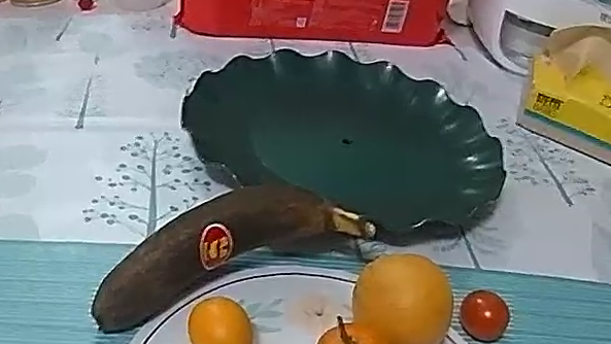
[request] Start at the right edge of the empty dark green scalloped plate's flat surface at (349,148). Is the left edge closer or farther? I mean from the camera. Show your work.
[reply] Normal (right, down, forward): x=0.14, y=-0.80, z=-0.58
Result: closer
